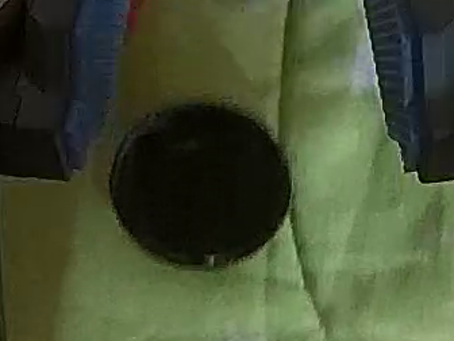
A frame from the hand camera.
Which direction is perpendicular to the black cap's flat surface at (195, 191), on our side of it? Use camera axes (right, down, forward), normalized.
x=-0.20, y=0.04, z=-0.98
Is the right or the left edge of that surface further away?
Left
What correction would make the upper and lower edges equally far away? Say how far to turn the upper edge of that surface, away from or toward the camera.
Turn it 4 deg away from the camera
